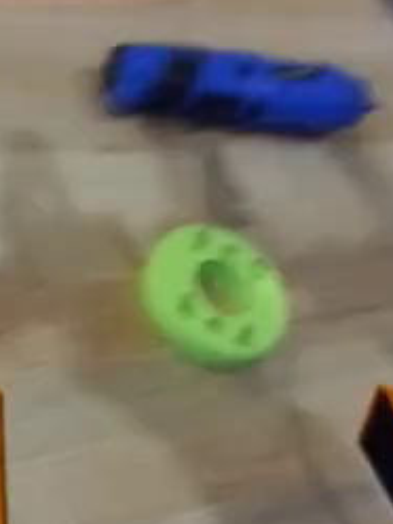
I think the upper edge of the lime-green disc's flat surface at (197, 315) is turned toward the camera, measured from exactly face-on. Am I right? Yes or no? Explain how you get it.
Normal (right, down, forward): (0.52, -0.51, -0.68)
Result: no
